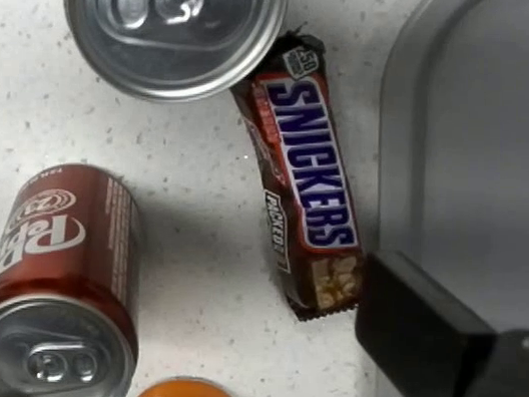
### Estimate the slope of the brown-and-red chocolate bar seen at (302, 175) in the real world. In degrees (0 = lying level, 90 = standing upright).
3°

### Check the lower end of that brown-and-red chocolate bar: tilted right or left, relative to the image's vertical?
Right

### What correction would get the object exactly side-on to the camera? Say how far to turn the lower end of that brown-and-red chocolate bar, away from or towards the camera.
Turn it towards the camera by 30°

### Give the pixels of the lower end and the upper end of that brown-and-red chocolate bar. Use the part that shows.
(329, 316) and (274, 36)

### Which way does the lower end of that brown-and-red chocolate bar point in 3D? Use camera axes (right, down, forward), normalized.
x=0.18, y=0.85, z=0.50

